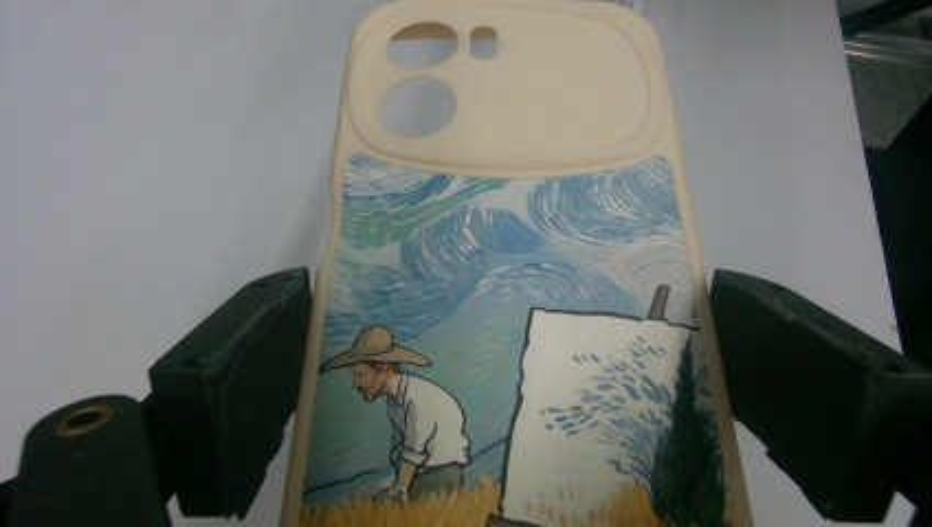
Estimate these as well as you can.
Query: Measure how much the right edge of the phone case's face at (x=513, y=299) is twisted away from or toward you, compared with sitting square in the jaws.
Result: 0°
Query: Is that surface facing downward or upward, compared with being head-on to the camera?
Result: up
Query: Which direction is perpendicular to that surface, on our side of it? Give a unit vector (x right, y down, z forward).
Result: x=0.01, y=-0.40, z=-0.92
